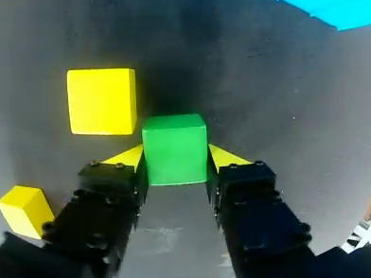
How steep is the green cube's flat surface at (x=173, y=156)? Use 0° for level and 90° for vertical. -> 3°
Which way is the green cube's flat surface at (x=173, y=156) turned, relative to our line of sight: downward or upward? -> Down
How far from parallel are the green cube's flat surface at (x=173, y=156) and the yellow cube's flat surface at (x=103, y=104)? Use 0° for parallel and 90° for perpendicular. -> 4°
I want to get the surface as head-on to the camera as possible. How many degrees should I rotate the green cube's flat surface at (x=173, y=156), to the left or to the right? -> 0°
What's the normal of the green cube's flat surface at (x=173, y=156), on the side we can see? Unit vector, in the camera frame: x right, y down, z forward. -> x=0.06, y=0.32, z=-0.95
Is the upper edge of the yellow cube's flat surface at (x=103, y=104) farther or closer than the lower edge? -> Closer
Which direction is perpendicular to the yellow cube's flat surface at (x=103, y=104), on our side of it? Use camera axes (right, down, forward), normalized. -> x=0.12, y=0.32, z=-0.94
